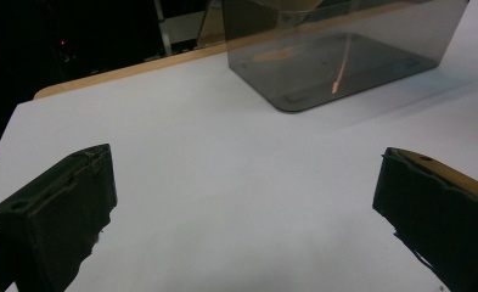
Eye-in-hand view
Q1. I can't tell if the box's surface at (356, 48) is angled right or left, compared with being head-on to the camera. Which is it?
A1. Right.

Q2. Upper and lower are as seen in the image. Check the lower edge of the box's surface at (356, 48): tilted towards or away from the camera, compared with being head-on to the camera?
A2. Away.

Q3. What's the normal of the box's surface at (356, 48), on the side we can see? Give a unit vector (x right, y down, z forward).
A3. (0.39, 0.56, -0.73)

